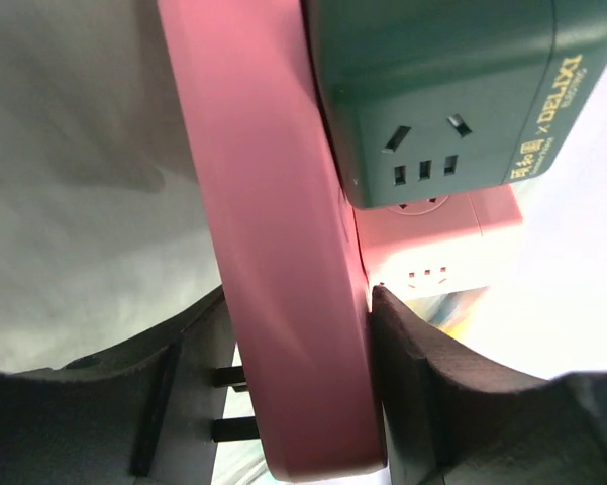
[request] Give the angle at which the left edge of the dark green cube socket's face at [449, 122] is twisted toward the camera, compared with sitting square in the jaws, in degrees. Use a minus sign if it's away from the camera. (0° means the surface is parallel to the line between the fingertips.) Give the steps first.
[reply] Normal (right, down, forward): x=0.06, y=0.88, z=-0.48
Line between the fingertips: x=1.00, y=0.01, z=-0.05
Result: 5
